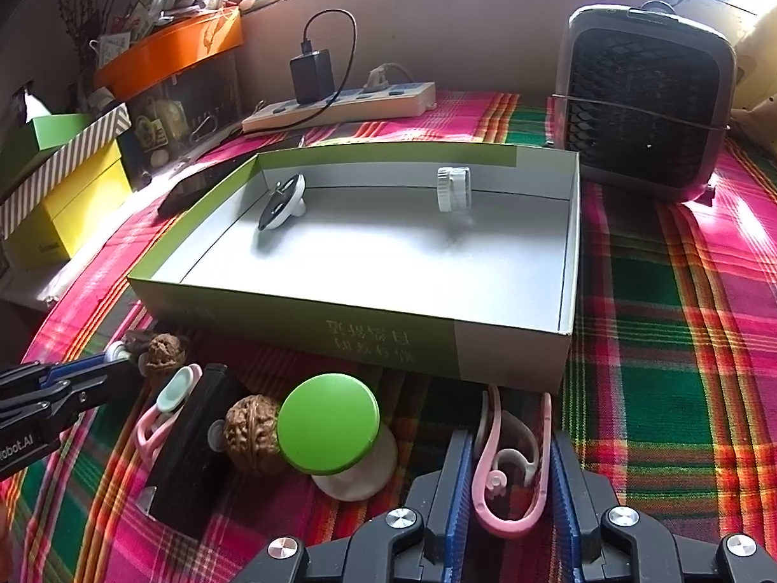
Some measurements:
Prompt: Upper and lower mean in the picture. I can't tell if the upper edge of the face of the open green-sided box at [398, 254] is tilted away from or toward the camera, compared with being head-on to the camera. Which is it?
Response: away from the camera

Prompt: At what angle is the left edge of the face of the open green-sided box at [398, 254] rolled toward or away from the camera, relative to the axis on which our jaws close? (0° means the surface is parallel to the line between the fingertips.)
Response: 1° toward the camera

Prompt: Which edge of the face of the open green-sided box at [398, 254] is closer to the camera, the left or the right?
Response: the right edge

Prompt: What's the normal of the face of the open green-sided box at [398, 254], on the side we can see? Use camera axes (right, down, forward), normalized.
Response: x=-0.20, y=-0.72, z=-0.67

